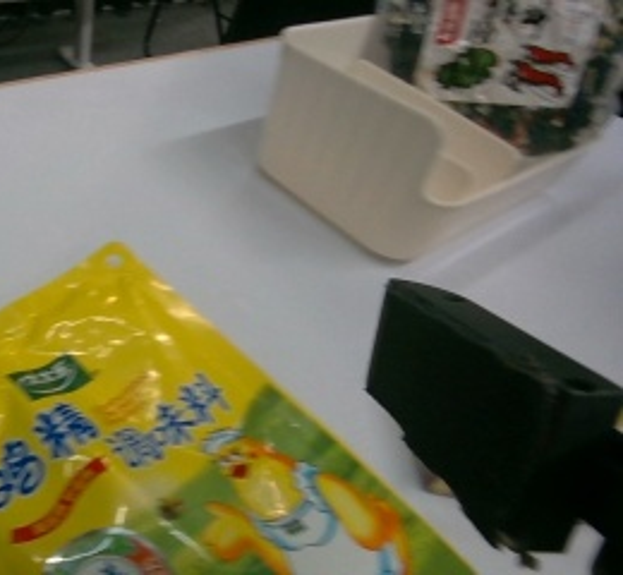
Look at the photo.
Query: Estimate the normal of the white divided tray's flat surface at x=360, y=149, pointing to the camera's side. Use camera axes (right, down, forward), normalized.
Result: [-0.66, 0.40, -0.64]
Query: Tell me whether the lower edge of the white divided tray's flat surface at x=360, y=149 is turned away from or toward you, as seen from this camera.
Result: away from me
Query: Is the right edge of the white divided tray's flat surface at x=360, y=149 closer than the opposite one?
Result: yep
